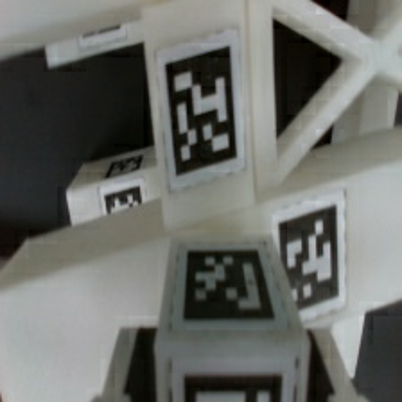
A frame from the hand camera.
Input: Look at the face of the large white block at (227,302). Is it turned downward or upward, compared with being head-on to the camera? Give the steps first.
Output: Normal (right, down, forward): (0.00, -0.93, -0.37)
Result: Upward.
